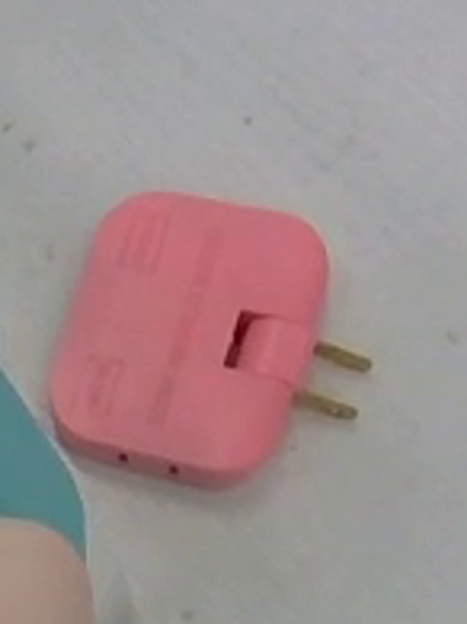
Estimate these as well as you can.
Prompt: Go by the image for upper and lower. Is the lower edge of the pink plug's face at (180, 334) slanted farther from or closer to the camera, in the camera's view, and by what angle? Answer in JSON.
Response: {"direction": "closer", "degrees": 21}

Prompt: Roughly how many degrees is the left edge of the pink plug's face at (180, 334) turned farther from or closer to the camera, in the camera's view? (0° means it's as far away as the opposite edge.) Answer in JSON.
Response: {"direction": "closer", "degrees": 2}

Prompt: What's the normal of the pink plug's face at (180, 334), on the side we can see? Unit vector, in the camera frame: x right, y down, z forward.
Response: [0.07, -0.36, -0.93]

